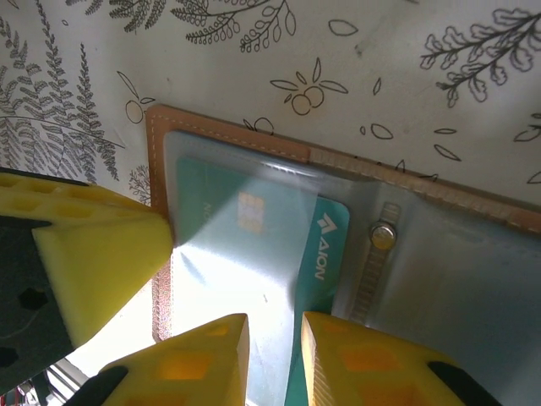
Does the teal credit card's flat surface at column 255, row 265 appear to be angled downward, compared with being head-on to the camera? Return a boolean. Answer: true
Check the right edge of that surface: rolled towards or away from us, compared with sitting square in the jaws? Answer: towards us
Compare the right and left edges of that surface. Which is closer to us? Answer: the right edge
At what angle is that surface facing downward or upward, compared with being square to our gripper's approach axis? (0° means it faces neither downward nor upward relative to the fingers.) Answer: 1° upward
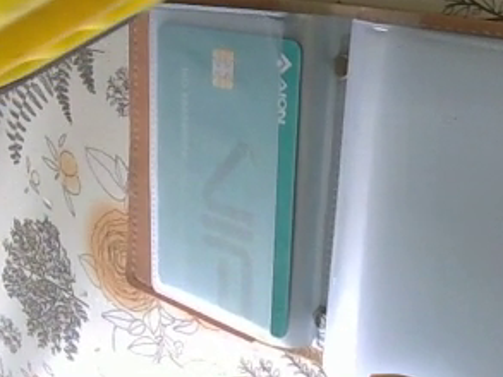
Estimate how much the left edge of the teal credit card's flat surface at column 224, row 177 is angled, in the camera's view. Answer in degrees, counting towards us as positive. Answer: -44
